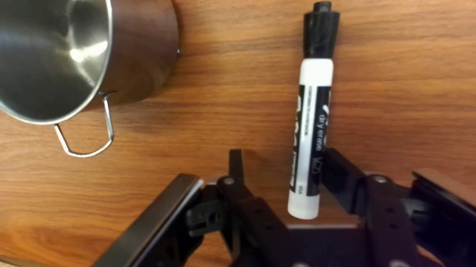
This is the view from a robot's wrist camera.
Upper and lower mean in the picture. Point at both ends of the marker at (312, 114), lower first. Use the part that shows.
(302, 219) and (323, 1)
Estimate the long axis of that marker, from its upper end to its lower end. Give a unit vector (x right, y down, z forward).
[-0.05, 0.98, 0.17]
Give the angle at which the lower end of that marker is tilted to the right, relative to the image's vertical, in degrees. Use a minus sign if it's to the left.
-5
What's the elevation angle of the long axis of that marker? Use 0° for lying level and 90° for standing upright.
1°
